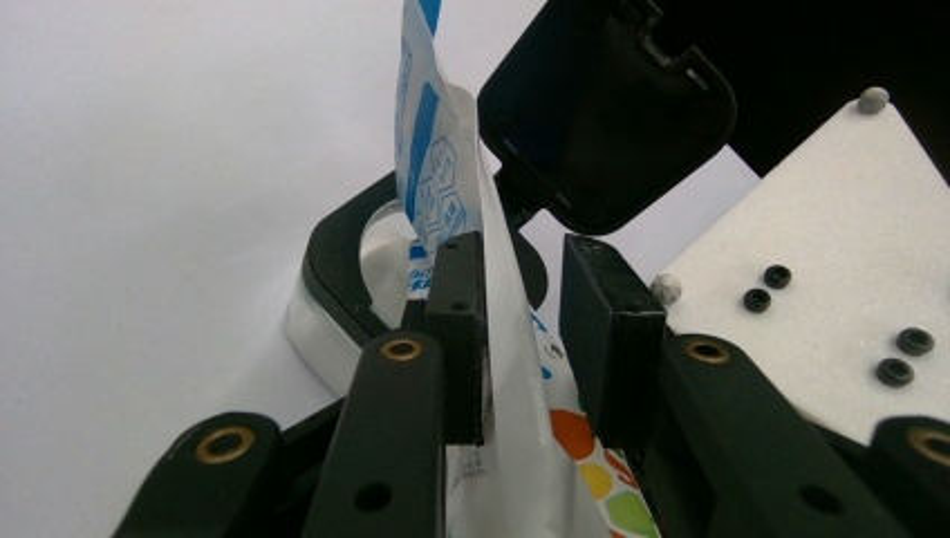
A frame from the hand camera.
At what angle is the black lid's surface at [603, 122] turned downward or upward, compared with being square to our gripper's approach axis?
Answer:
13 deg downward
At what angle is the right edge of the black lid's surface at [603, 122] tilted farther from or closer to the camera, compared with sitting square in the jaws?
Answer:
28 deg closer to the camera
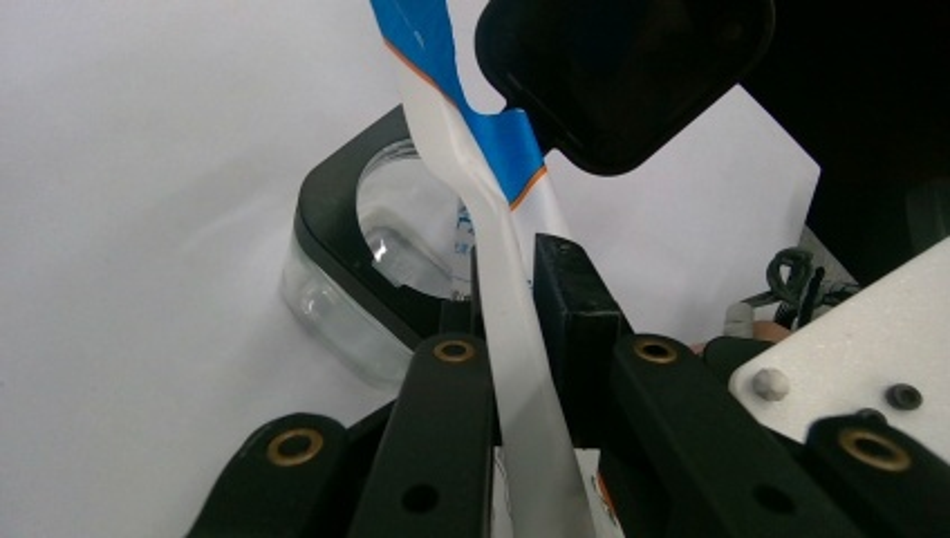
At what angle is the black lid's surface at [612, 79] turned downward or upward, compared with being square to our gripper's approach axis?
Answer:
19 deg downward
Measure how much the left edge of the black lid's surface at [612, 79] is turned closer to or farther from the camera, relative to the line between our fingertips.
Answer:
27 deg farther from the camera
